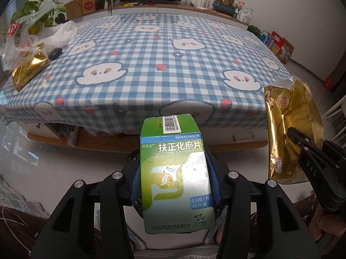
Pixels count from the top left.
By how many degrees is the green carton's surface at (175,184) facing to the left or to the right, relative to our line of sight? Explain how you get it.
Normal (right, down, forward): [-0.01, -0.46, -0.89]
Result: 0°.
